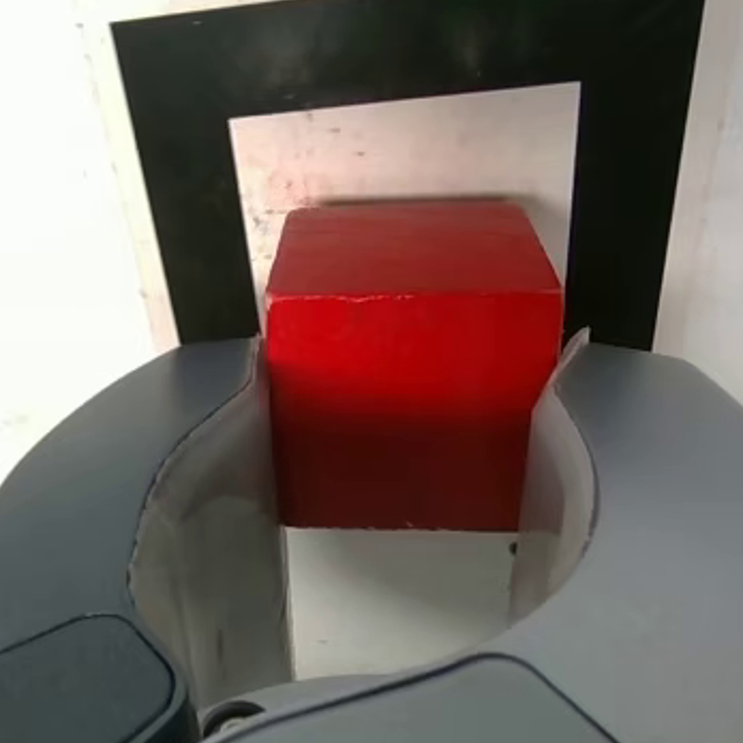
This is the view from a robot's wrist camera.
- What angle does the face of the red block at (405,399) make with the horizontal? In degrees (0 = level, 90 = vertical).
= 13°.
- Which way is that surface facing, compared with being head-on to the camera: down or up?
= Down.
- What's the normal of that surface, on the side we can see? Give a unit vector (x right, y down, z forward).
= (-0.02, 0.33, -0.94)
